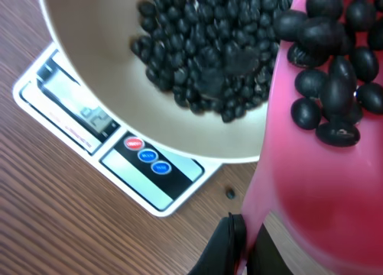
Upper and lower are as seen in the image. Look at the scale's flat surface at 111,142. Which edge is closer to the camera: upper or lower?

upper

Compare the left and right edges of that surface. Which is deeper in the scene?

left

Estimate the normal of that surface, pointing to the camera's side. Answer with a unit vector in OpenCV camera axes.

x=-0.09, y=0.22, z=-0.97

